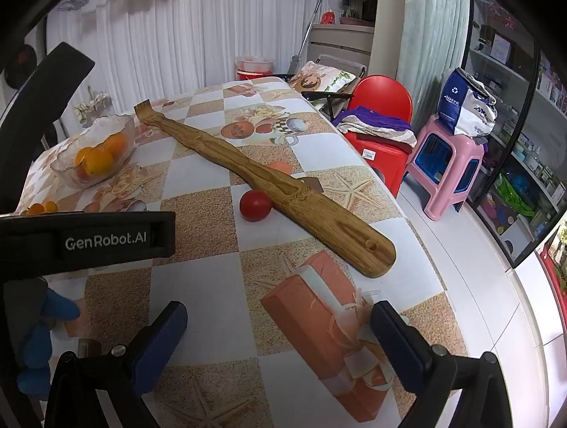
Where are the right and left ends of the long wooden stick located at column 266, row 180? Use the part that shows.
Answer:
column 391, row 267 and column 134, row 108
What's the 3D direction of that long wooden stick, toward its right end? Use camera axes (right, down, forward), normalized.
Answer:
[0.72, 0.52, -0.47]
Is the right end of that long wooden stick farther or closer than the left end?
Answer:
closer
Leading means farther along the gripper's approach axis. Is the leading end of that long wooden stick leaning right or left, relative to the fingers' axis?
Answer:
left
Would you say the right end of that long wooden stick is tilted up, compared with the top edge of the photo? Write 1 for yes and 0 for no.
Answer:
0
